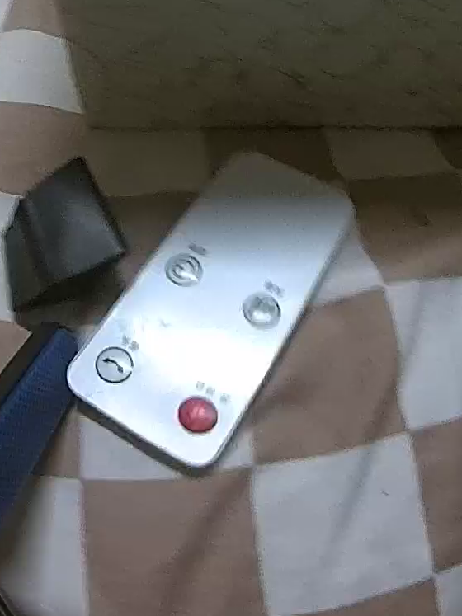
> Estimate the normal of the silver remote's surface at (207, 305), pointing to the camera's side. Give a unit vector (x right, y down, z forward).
x=0.06, y=-0.40, z=-0.92
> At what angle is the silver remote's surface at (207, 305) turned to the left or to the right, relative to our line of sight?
right by 1 degree
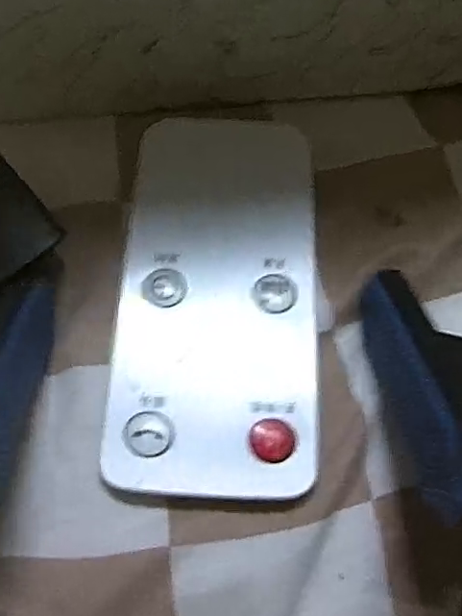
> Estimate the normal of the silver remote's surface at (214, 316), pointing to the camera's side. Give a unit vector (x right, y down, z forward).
x=0.06, y=-0.37, z=-0.93
